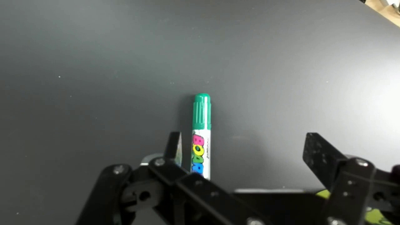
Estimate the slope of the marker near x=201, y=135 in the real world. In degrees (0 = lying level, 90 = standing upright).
4 degrees.

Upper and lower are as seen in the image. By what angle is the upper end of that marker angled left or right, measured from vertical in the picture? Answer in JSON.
{"direction": "right", "degrees": 1}

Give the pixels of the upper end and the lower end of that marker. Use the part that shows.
x=201, y=93 and x=200, y=179

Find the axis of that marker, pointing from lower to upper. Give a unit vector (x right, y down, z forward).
(0.01, -0.99, 0.11)

